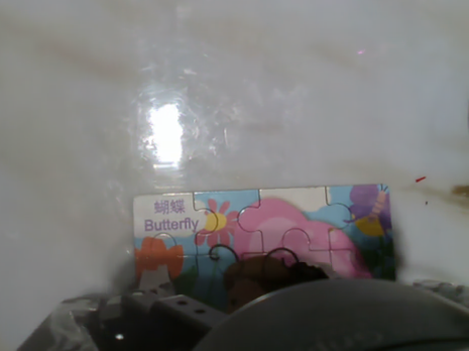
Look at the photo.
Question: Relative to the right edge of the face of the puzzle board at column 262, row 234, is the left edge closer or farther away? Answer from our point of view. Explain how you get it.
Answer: Normal (right, down, forward): x=0.16, y=-0.06, z=-0.99
Result: Closer.

